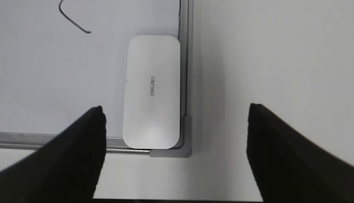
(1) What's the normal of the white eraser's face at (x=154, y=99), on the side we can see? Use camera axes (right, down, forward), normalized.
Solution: x=0.02, y=-0.19, z=-0.98
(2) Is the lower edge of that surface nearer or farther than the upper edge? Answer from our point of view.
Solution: Nearer.
